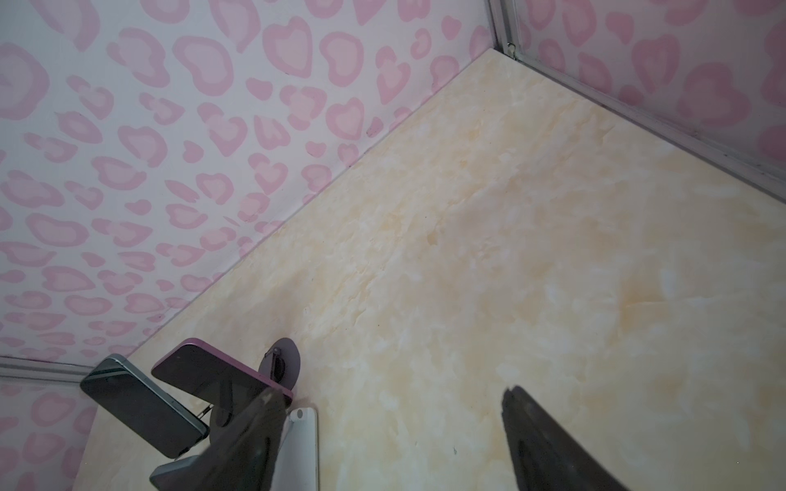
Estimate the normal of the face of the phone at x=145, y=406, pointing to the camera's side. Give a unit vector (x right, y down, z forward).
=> [-0.01, 0.30, -0.95]
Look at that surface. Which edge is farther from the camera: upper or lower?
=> lower
